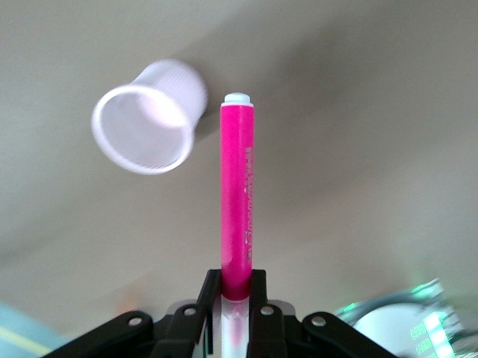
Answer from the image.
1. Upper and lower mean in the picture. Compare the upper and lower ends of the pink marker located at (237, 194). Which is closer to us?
upper
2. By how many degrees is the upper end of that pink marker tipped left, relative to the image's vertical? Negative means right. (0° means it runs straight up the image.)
-1
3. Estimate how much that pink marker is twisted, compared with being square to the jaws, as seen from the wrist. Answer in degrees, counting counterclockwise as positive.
-3
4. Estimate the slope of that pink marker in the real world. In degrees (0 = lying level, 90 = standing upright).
22 degrees
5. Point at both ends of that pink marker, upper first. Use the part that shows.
(239, 93) and (235, 300)
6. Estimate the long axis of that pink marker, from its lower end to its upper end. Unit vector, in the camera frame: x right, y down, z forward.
[0.02, -0.97, -0.25]
